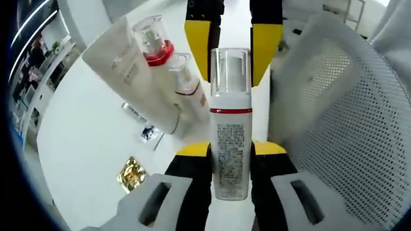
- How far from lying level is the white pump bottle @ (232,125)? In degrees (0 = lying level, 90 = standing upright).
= 39°
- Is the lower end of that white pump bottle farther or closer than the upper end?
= farther
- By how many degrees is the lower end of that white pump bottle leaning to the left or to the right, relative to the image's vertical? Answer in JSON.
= {"direction": "right", "degrees": 1}
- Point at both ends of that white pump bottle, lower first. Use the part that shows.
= (232,200) and (230,47)
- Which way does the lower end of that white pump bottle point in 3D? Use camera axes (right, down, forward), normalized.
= (0.03, 0.98, 0.19)
